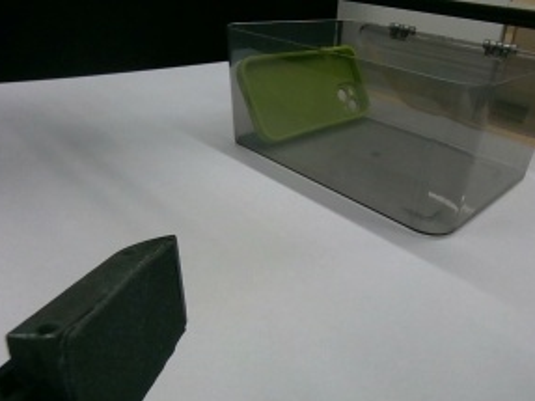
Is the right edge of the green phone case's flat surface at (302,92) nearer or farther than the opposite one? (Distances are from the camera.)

nearer

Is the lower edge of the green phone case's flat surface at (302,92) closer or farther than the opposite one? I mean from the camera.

farther

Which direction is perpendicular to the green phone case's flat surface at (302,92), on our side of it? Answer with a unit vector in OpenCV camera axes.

[-0.77, 0.32, -0.55]

